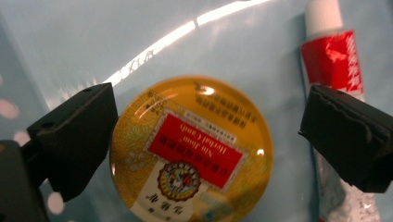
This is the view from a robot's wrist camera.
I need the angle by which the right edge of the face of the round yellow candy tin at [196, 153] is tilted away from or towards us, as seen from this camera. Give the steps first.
Normal (right, down, forward): (0.02, 0.03, -1.00)
Result: away from us by 1°

